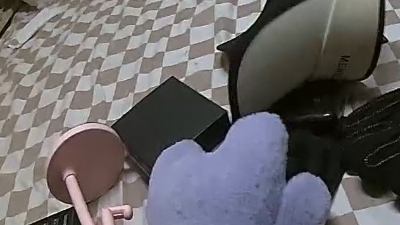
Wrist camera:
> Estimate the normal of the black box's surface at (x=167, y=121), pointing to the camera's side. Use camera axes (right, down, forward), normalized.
(-0.33, -0.70, -0.64)
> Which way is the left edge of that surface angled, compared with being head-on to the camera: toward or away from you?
away
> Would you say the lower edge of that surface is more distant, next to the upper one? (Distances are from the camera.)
no
